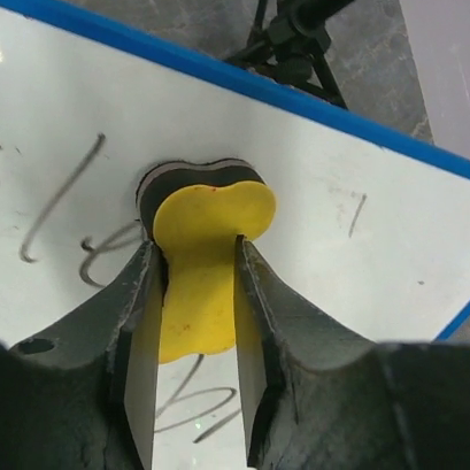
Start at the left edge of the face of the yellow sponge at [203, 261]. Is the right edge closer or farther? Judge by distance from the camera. farther
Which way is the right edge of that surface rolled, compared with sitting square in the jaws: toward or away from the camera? away
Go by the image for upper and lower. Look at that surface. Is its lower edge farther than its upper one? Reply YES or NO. YES
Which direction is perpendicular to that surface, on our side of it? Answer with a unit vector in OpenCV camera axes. (0.37, 0.51, -0.78)
